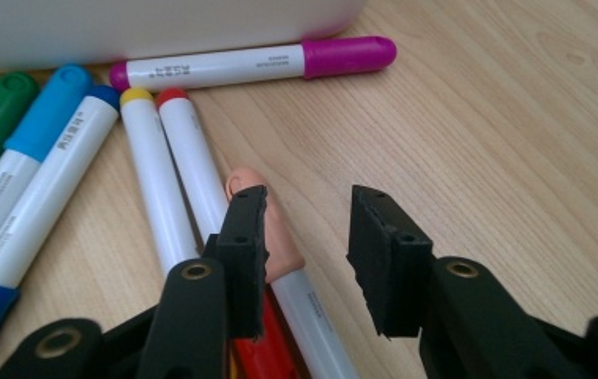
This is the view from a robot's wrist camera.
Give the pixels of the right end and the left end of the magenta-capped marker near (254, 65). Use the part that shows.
(395, 51) and (110, 81)
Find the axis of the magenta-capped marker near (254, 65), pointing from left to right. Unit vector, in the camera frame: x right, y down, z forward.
[0.98, -0.14, 0.15]
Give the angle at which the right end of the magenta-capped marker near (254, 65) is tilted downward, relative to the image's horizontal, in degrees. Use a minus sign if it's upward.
-6
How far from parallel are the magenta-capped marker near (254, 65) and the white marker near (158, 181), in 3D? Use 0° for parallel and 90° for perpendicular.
79 degrees
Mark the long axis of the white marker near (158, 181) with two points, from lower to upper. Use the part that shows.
(182, 268) and (132, 88)
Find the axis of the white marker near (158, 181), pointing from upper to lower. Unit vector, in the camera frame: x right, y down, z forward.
[0.37, 0.89, -0.28]
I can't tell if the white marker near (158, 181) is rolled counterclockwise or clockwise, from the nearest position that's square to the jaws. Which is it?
counterclockwise
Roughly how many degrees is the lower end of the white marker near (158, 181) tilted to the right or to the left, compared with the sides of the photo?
to the right by 15 degrees
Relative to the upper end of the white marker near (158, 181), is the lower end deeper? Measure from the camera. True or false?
false
